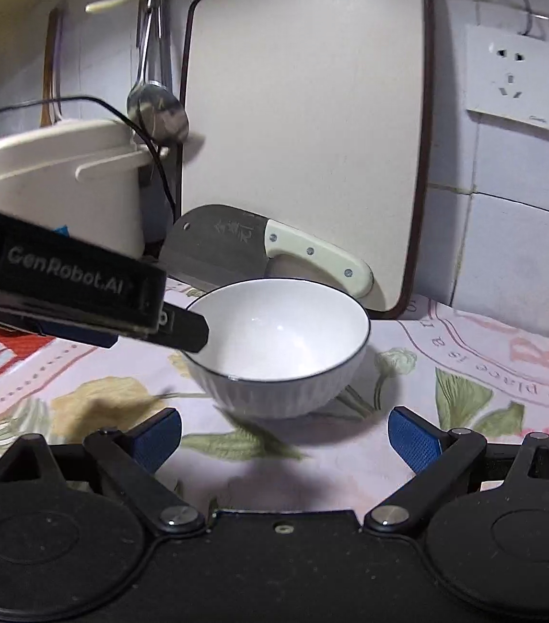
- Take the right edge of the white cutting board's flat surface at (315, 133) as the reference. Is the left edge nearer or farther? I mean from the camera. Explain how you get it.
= Normal (right, down, forward): (-0.49, 0.29, -0.82)
Result: farther
